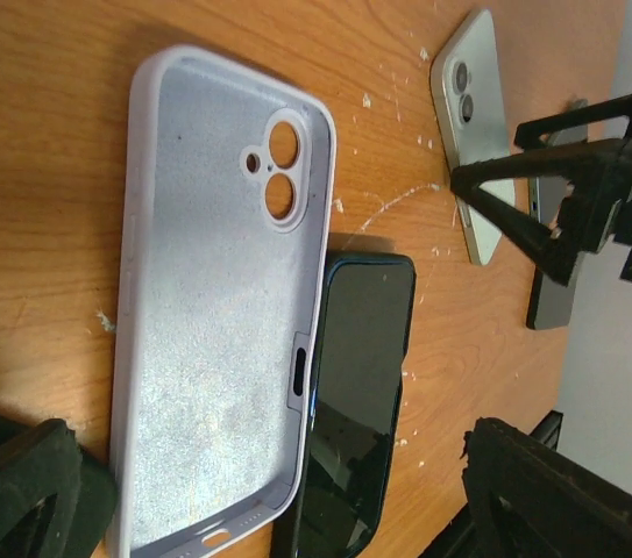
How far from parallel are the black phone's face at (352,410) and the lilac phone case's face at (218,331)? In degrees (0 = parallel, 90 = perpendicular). 2°
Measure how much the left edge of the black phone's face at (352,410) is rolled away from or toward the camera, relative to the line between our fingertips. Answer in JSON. {"direction": "toward", "degrees": 45}
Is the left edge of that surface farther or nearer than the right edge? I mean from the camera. Nearer
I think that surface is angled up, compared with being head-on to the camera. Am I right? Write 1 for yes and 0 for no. 0
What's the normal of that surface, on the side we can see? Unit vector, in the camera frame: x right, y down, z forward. [0.77, 0.16, -0.61]
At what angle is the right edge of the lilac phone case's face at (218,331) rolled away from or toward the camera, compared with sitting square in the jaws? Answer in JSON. {"direction": "away", "degrees": 45}
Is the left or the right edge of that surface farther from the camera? Right
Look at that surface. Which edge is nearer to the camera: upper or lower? Upper
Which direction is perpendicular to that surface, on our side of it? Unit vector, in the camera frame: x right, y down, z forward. [0.77, 0.13, -0.62]
